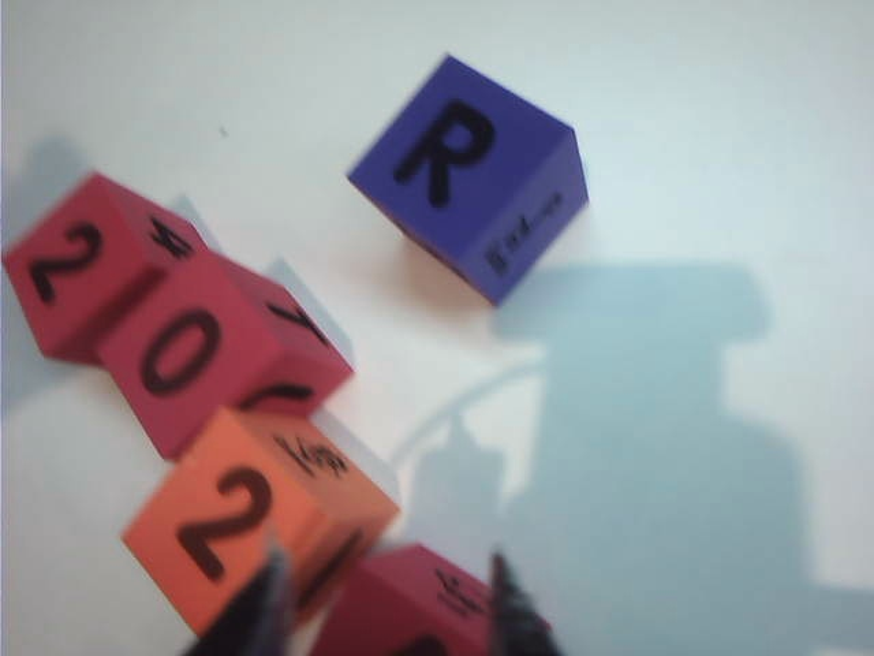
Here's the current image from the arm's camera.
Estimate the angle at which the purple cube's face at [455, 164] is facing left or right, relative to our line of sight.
left by 20°
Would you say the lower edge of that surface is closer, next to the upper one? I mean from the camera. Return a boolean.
true
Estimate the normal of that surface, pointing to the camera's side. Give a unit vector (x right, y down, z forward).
[-0.33, -0.23, -0.92]
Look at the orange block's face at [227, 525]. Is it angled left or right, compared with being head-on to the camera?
left
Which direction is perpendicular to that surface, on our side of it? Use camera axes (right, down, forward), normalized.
[-0.31, -0.23, -0.92]
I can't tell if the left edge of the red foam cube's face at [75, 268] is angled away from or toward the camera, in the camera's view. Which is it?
away from the camera
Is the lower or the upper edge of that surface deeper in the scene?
the upper edge
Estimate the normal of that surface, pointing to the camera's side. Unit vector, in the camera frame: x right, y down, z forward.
[-0.31, -0.24, -0.92]
